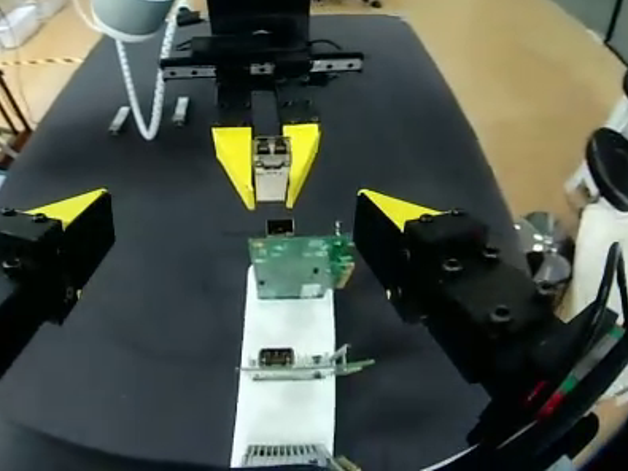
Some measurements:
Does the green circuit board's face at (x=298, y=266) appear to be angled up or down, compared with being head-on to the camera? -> Down
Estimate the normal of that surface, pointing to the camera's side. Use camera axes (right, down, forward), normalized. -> x=0.09, y=0.89, z=-0.44
